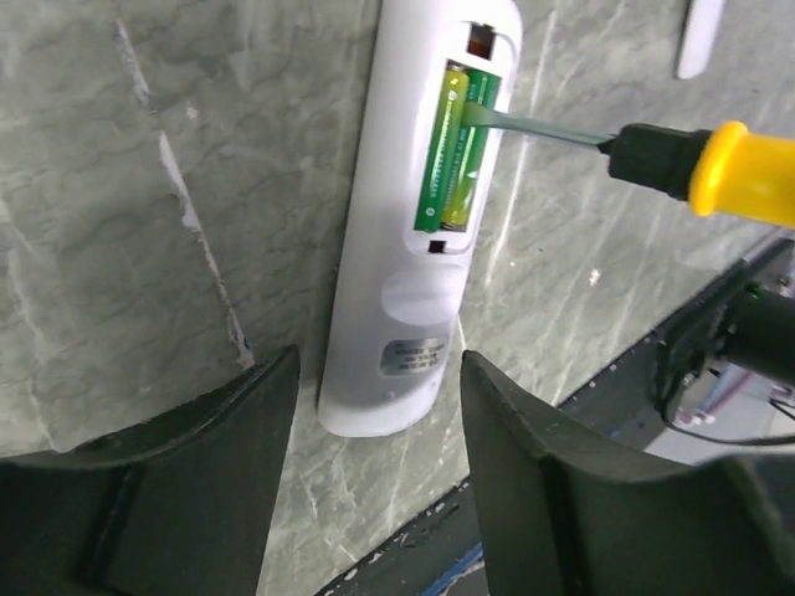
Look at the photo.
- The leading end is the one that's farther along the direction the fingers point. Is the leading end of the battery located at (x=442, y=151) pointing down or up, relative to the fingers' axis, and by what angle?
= Up by 62°
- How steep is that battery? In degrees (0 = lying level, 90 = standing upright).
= 2°
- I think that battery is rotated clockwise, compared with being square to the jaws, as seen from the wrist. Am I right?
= Yes
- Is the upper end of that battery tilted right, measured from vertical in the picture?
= Yes
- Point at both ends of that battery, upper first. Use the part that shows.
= (x=459, y=64) and (x=426, y=232)
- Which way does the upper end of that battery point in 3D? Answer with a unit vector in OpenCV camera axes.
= (0.16, -0.92, -0.37)
